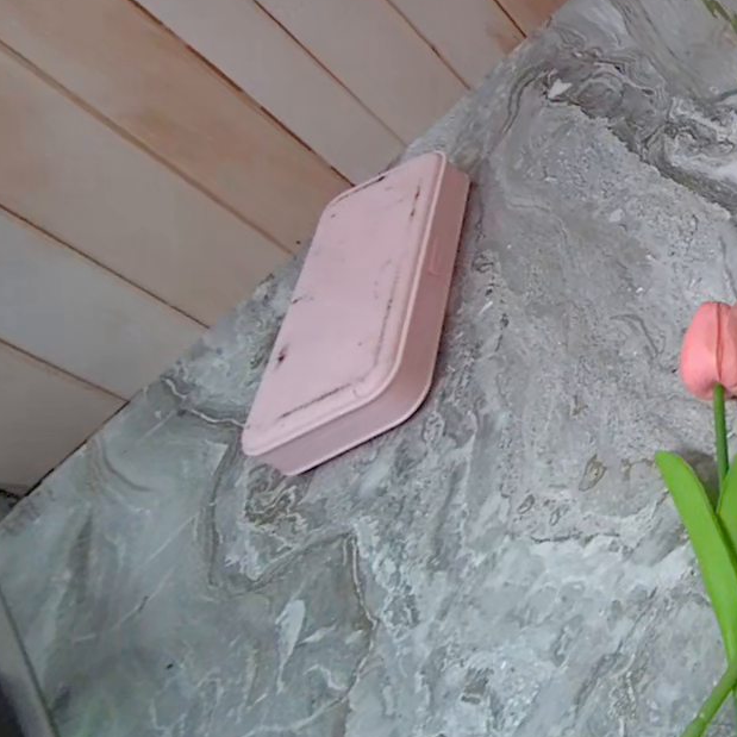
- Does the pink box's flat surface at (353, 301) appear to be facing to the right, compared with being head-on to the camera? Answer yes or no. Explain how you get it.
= Normal (right, down, forward): x=-0.68, y=-0.55, z=-0.48
Result: no
